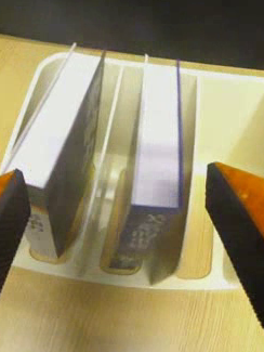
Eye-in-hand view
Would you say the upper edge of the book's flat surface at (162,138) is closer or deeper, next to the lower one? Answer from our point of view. deeper
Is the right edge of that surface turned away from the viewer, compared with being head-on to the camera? yes
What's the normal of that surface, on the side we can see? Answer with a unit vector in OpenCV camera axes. (0.08, -0.53, -0.84)
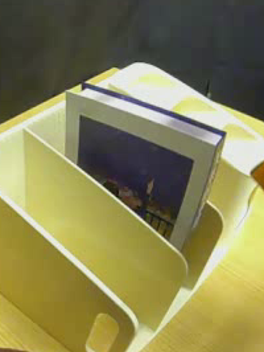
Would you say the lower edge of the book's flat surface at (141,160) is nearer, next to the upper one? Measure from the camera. no
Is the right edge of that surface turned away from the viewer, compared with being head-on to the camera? no
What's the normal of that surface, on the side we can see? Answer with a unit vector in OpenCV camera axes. (-0.50, 0.53, -0.69)
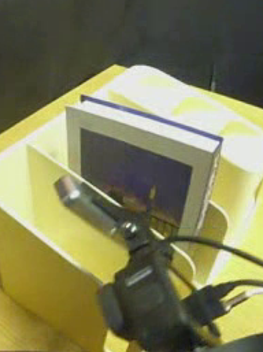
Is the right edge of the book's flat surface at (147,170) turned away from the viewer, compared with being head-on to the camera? no
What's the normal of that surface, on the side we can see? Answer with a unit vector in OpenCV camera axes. (-0.46, 0.56, -0.69)
